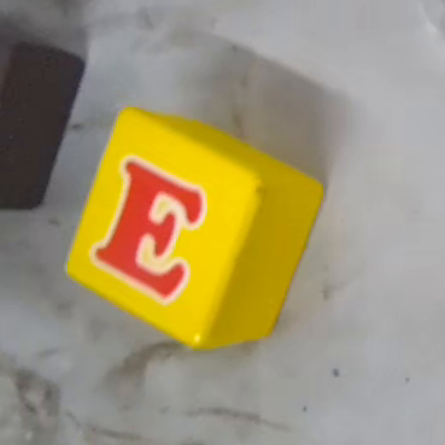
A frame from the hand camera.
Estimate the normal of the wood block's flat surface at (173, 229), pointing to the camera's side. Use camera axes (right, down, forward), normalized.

x=-0.59, y=-0.02, z=-0.81

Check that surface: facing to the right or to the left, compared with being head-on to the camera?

Left.

